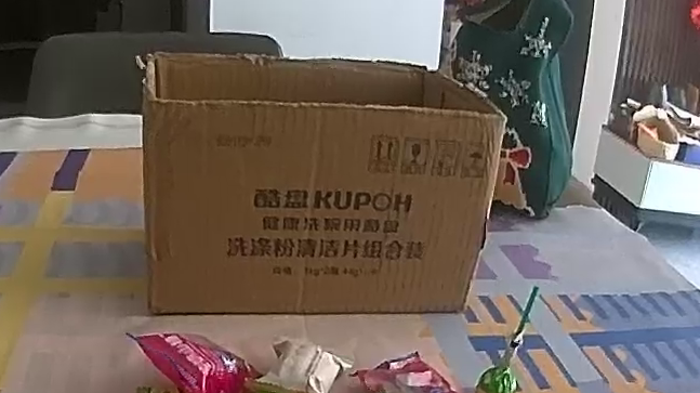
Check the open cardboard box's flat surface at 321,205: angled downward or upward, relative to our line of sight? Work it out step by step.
Normal (right, down, forward): (0.22, 0.41, -0.89)
Result: down
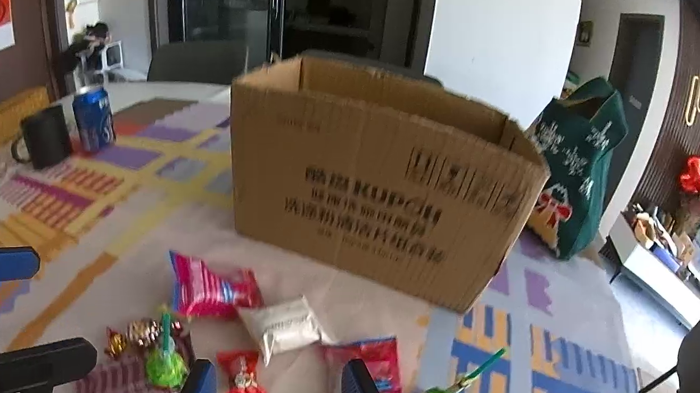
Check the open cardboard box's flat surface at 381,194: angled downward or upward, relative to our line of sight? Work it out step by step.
Normal (right, down, forward): (-0.29, 0.49, -0.82)
Result: down
